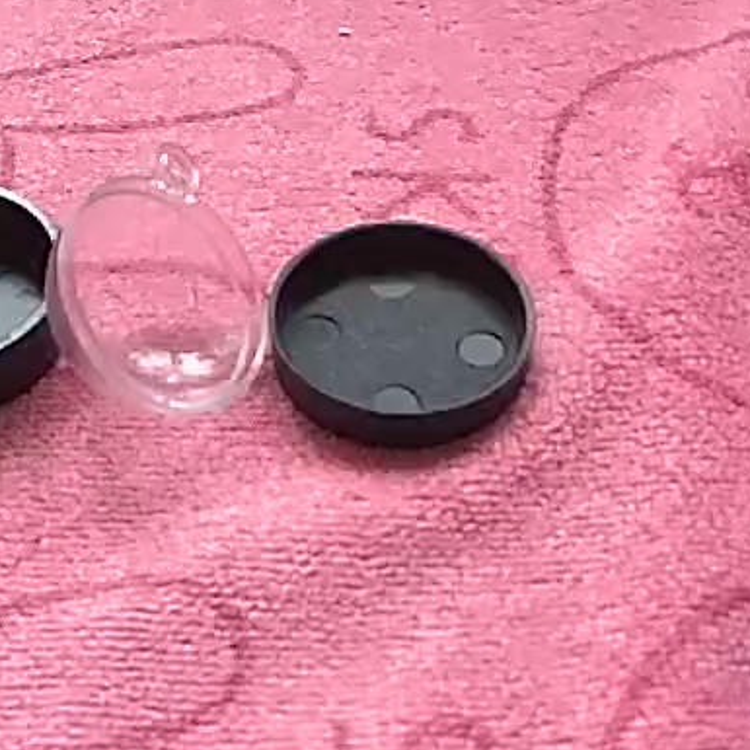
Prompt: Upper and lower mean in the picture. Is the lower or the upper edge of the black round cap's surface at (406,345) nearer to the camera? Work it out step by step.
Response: Normal (right, down, forward): x=0.04, y=-0.66, z=-0.75
Result: Lower.

